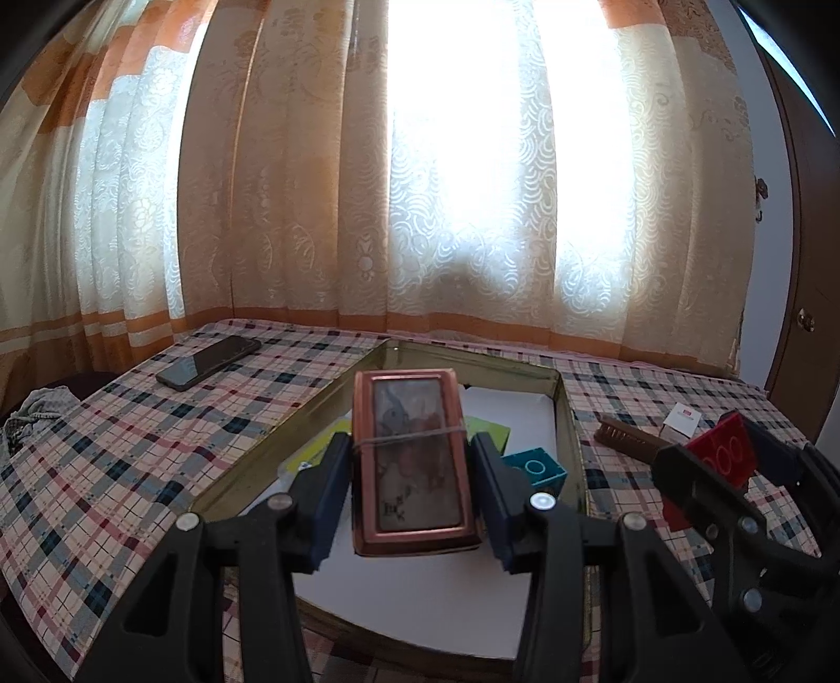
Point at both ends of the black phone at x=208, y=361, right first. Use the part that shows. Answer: x=258, y=336 and x=159, y=388
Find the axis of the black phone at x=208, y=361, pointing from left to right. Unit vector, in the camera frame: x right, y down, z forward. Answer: [0.30, -0.32, 0.90]
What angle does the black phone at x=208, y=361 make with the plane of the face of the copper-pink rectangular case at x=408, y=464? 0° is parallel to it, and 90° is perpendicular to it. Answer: 25°
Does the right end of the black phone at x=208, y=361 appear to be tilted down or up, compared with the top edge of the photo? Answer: Up
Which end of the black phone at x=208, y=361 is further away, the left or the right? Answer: Right
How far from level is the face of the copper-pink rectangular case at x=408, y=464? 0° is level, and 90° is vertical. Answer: 28°
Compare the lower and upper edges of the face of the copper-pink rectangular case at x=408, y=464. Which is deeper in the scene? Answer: Upper
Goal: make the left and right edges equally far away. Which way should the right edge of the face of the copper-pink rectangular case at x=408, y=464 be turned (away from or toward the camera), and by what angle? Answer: Turn it 2° toward the camera
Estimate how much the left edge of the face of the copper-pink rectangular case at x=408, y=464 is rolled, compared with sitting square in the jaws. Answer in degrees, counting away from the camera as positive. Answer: -2
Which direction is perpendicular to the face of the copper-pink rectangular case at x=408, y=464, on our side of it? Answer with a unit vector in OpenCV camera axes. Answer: [0.07, -0.67, -0.74]
